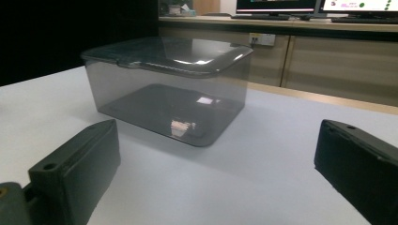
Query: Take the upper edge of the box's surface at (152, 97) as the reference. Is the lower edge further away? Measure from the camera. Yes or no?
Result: Yes.
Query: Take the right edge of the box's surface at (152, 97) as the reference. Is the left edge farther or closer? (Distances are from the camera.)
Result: Farther.
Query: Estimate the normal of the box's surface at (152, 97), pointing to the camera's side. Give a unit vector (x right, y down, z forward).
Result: (-0.46, 0.42, -0.78)
